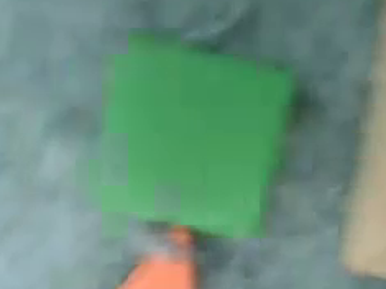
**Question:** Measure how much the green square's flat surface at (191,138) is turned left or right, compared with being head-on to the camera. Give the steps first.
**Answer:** Normal (right, down, forward): x=-0.09, y=0.12, z=-0.99
Result: left by 5°

